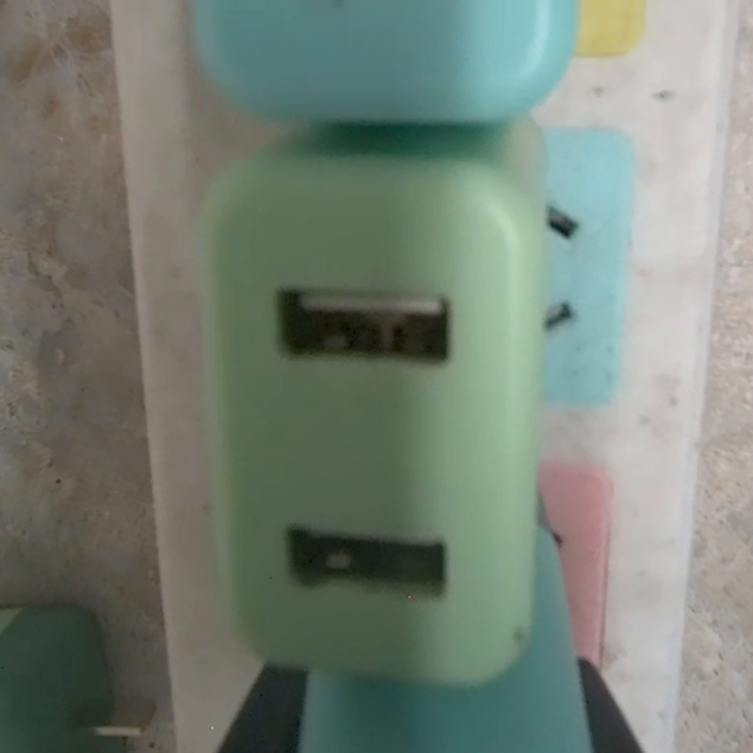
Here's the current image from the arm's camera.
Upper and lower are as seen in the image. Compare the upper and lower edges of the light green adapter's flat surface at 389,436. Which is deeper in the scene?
lower
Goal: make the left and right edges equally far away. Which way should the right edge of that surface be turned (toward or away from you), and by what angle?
turn it 8 degrees away from me
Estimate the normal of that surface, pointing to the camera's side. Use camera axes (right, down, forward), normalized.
(-0.14, 0.42, -0.90)
